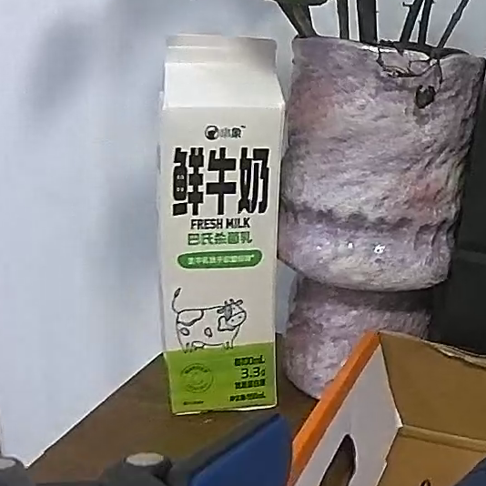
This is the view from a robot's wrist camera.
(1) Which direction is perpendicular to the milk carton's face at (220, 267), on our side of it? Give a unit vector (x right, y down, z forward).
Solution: [0.15, 0.31, -0.94]
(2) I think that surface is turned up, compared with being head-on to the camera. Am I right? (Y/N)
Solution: N
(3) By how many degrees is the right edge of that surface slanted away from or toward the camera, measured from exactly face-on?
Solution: 8 degrees away from the camera
